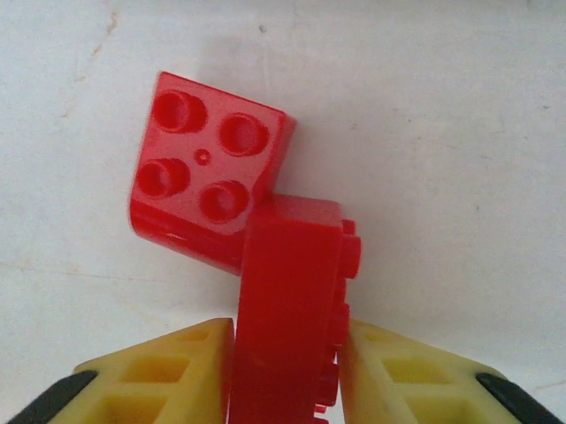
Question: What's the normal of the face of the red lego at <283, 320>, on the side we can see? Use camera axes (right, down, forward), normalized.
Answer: x=-0.06, y=0.17, z=-0.98

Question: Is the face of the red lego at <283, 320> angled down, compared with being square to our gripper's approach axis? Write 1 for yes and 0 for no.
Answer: 0

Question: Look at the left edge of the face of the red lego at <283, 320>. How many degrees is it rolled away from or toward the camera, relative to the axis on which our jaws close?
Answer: 3 degrees away

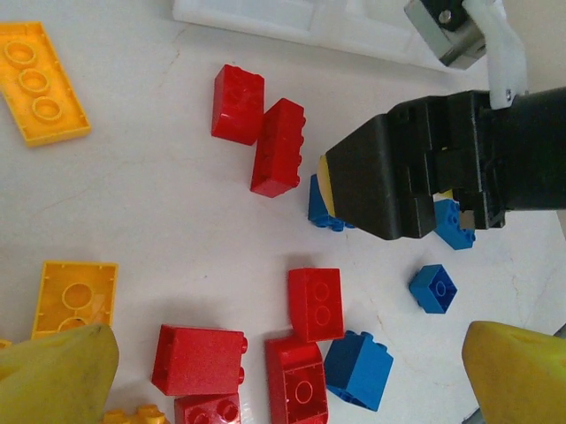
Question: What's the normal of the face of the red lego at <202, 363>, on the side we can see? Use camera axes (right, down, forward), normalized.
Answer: x=0.52, y=-0.21, z=-0.83

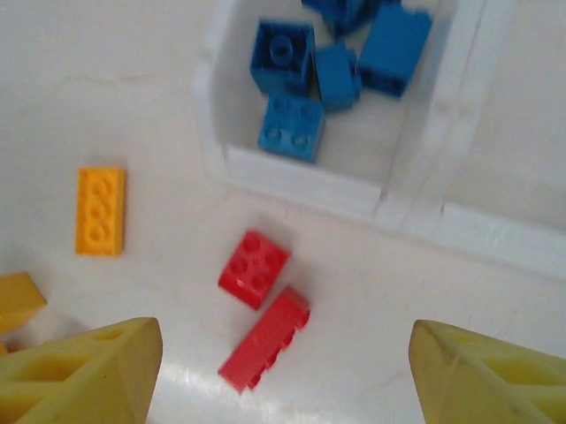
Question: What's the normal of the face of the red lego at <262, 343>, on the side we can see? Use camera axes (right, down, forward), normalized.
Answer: x=-0.15, y=-0.04, z=-0.99

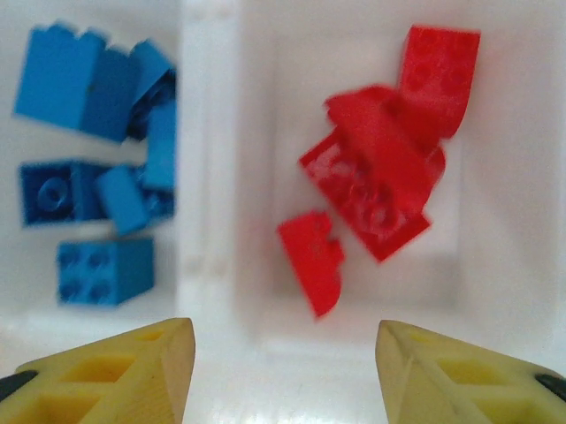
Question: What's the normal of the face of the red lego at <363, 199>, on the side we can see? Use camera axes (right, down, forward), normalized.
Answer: x=-0.29, y=0.19, z=-0.94

